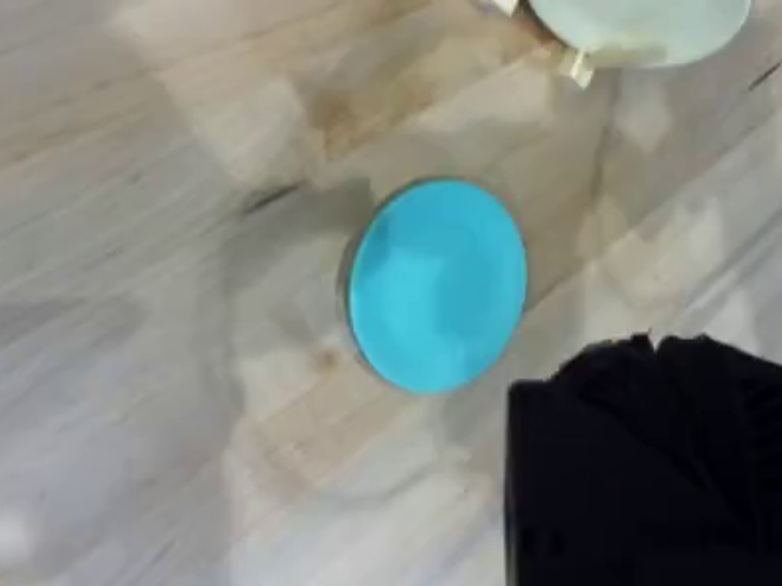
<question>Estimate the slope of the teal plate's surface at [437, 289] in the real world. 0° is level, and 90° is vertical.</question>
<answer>1 deg</answer>
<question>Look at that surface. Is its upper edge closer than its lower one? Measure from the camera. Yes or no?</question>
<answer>yes</answer>
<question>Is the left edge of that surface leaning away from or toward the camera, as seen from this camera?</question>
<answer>toward the camera</answer>
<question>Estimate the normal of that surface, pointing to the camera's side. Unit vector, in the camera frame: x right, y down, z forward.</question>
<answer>[0.51, 0.17, -0.84]</answer>
